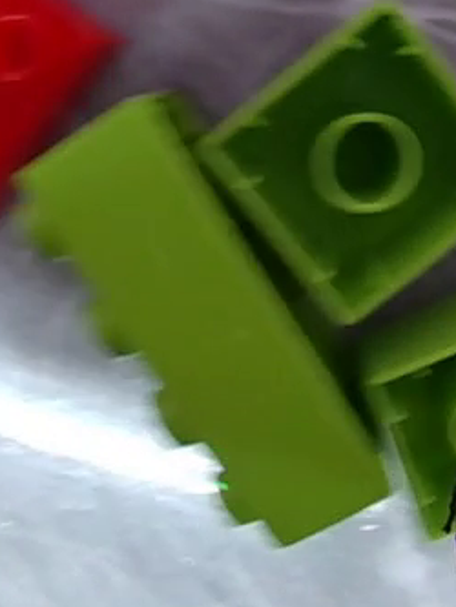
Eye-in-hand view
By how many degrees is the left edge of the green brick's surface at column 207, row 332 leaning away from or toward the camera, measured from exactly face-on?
6° away.

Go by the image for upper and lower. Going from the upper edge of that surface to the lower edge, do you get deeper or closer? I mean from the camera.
Deeper.

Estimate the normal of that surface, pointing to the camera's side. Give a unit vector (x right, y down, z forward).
x=-0.07, y=0.31, z=-0.95

